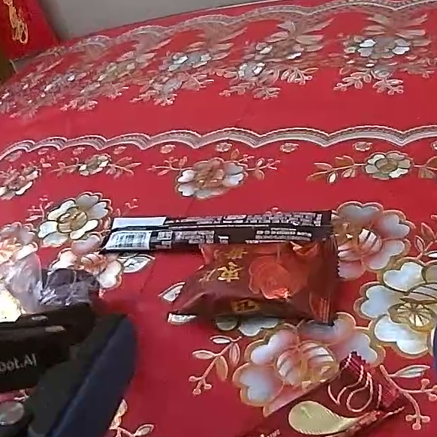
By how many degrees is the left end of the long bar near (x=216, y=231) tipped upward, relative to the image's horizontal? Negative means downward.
-3

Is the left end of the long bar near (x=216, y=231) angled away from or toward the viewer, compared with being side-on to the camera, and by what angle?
23 degrees away from the viewer

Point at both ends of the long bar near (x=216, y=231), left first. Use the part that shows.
(x=100, y=237) and (x=332, y=223)

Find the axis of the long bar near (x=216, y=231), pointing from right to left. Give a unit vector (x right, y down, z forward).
x=-0.93, y=0.07, z=0.37

